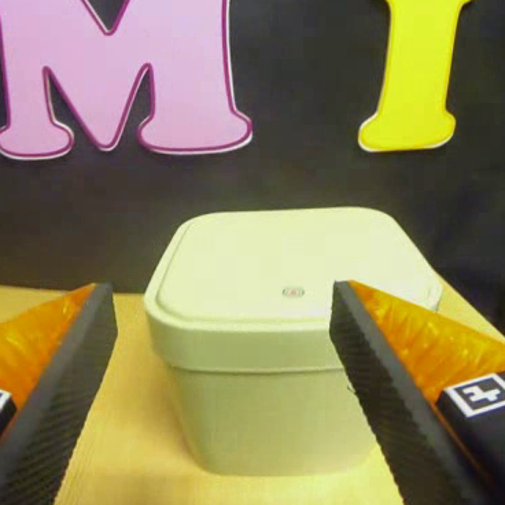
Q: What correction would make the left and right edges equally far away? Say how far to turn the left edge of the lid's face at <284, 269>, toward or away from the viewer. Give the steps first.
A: Normal (right, down, forward): [-0.03, -0.87, -0.49]
Result: Turn it 1° toward the viewer.
